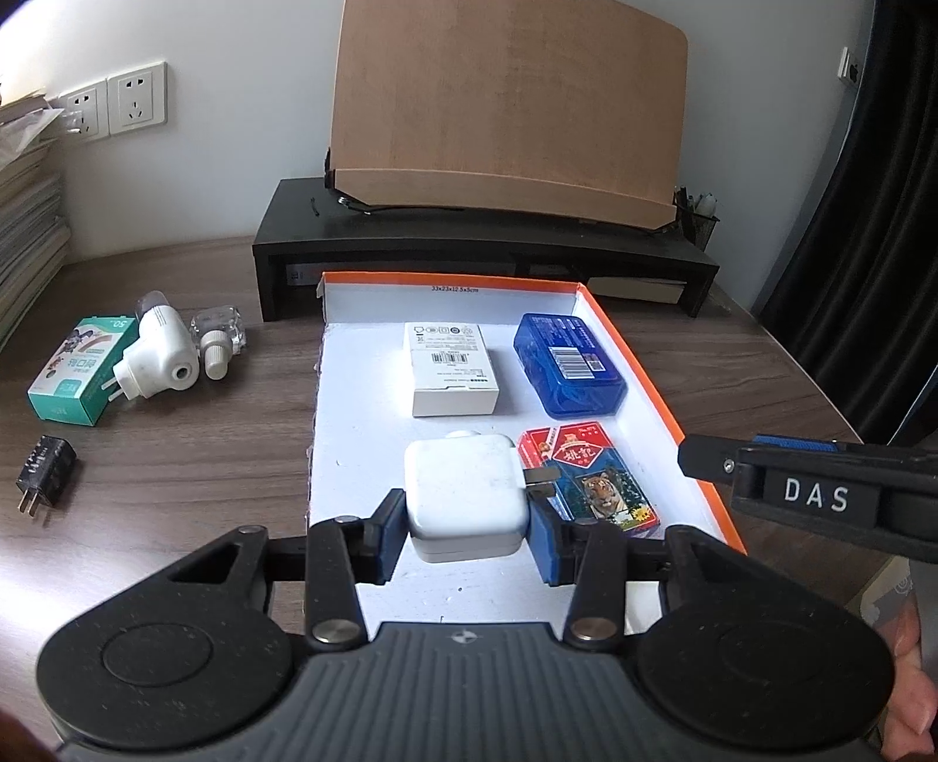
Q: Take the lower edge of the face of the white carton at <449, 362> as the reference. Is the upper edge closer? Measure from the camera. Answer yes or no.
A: no
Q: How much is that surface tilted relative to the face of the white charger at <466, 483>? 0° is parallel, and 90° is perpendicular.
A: 9 degrees
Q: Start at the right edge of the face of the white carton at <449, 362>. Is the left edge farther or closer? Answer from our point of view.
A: closer
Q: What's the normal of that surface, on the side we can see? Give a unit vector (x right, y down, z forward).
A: [0.16, -0.73, -0.66]
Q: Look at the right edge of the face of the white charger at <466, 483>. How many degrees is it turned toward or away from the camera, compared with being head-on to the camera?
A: 0 degrees
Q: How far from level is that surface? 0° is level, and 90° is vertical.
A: 9 degrees
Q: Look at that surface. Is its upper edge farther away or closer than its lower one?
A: farther away
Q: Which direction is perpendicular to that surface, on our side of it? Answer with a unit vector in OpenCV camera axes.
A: [0.01, -0.72, -0.70]
